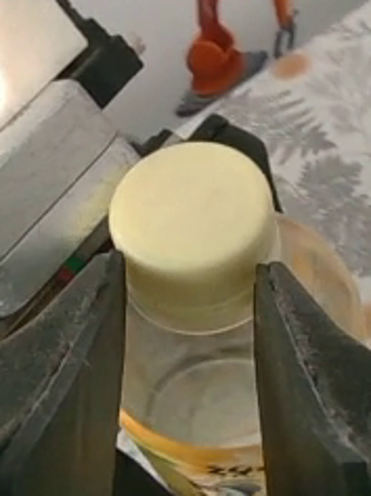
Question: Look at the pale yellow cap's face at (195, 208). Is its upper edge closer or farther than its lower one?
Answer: Farther.

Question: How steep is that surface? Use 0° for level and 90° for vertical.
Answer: 16 degrees.

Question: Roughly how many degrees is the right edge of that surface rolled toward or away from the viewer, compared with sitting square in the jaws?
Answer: 7 degrees toward.

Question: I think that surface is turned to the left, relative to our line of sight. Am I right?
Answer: Yes.

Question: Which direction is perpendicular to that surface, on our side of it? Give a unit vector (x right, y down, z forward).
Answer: x=-0.14, y=-0.51, z=-0.85

